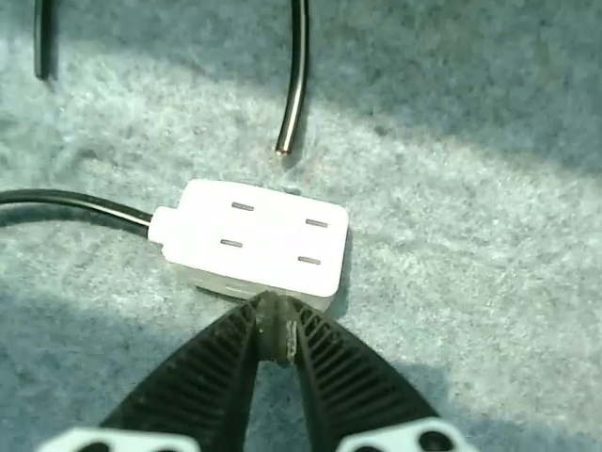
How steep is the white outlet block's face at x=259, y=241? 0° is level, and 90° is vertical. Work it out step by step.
Normal (right, down, forward): [0.02, -0.14, -0.99]
Up: [0.00, 0.12, -0.99]
Result: 15°
